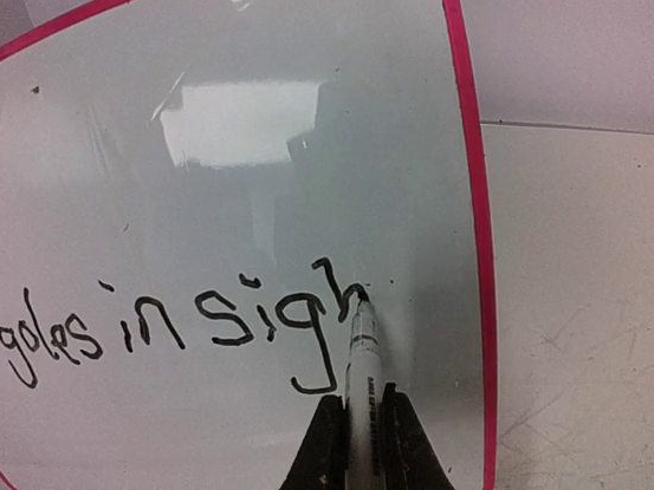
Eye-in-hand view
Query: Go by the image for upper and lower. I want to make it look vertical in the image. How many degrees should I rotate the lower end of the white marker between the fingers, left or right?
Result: 0°
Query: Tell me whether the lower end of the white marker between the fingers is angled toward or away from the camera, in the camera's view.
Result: toward
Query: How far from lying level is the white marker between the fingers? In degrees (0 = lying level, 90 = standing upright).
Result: 32°
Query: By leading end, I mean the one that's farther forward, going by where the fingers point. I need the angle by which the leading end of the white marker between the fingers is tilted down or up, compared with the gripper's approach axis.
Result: down by 15°
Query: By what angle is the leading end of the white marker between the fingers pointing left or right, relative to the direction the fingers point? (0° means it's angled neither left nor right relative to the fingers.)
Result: 0°
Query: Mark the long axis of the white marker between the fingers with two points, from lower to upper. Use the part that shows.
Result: (363, 489) and (364, 299)
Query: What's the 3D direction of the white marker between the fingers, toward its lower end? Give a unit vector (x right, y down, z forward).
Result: [-0.09, 0.28, -0.96]
